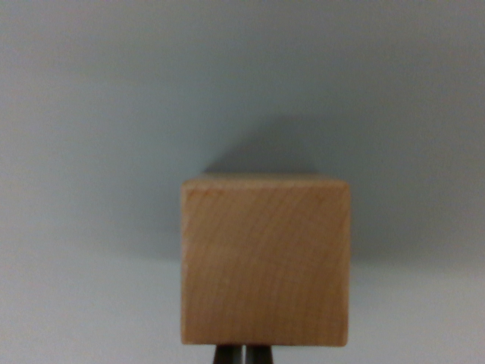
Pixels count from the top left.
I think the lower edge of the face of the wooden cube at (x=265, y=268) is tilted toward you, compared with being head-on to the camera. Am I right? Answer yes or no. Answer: No.
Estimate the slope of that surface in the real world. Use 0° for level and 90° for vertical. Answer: 1 degree.
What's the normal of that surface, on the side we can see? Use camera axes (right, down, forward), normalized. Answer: x=-0.03, y=0.08, z=-1.00
